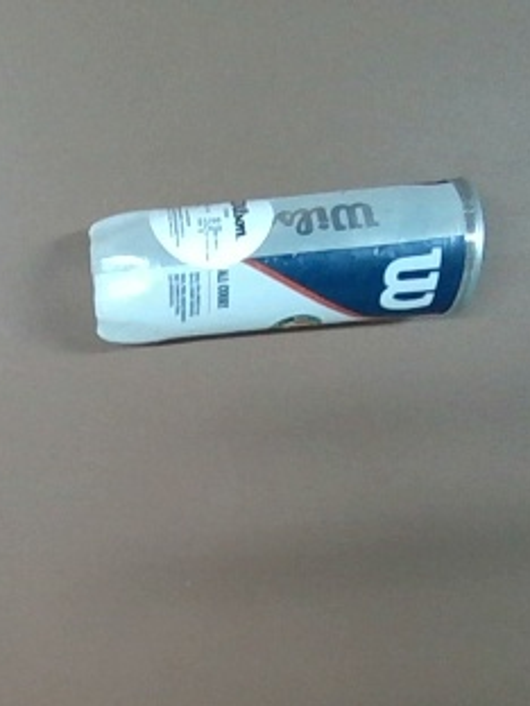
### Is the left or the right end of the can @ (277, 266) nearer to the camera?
left

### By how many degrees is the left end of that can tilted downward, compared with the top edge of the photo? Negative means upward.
6

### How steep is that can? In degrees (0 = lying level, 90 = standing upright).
0 degrees

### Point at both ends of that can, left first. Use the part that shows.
(92, 286) and (483, 244)

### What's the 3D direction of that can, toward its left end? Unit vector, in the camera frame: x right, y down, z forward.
(-0.98, 0.08, -0.18)

